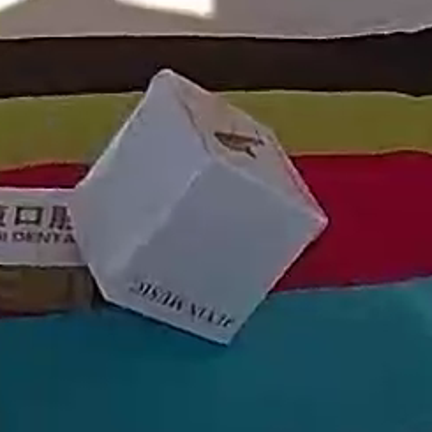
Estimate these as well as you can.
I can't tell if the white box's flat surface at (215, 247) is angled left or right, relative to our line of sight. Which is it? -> right
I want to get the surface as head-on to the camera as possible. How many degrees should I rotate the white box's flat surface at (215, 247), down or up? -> turn it up by 36 deg
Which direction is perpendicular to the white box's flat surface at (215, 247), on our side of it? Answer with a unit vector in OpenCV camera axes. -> x=0.33, y=0.53, z=-0.78
